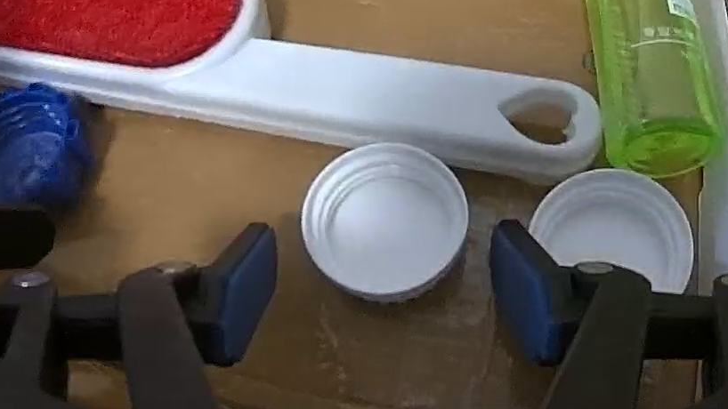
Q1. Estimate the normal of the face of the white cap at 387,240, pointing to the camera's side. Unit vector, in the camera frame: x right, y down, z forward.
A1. x=-0.20, y=-0.32, z=-0.92

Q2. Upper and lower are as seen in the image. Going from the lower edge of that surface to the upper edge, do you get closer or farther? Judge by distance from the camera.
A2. Farther.

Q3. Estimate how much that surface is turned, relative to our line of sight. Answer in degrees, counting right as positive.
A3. -10

